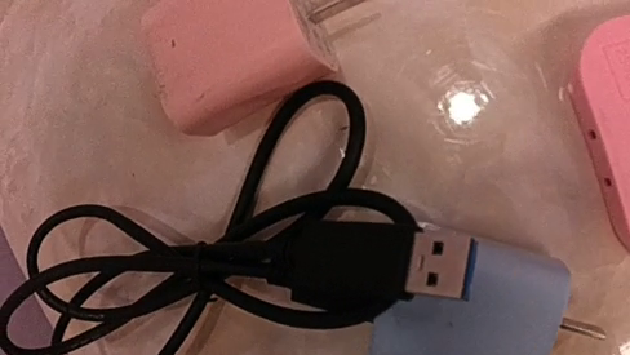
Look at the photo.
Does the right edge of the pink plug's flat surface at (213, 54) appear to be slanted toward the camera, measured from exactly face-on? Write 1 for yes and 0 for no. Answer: 1
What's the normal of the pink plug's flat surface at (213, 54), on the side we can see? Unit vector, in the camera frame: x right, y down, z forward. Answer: x=-0.34, y=0.07, z=-0.94
